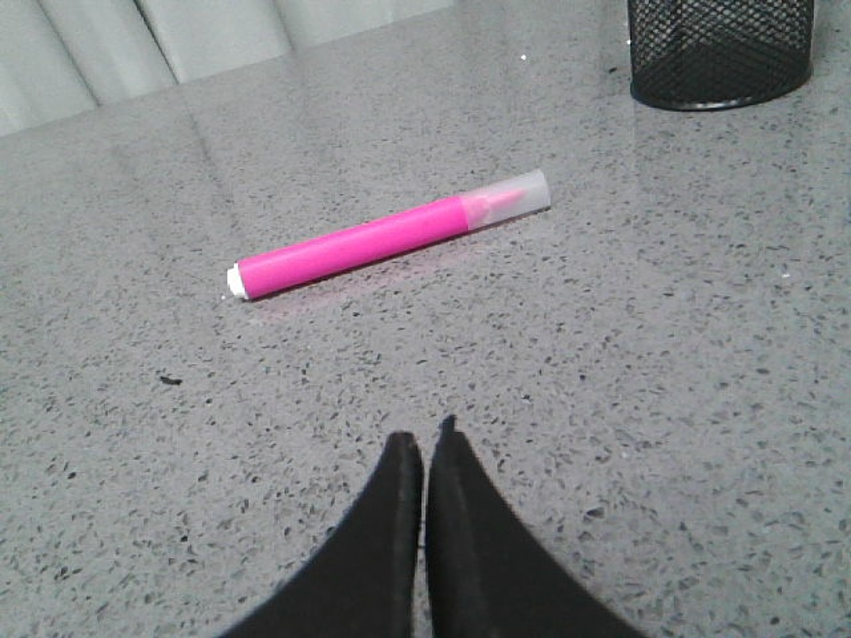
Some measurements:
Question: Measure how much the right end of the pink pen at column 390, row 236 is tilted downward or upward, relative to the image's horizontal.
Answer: 17 degrees up.

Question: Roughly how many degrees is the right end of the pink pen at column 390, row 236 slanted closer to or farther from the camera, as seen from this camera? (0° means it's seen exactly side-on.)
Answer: 3 degrees farther.

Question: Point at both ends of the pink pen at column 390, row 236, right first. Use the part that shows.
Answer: column 547, row 187 and column 229, row 286

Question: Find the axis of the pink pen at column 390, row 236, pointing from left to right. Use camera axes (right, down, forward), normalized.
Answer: (0.95, -0.31, 0.06)

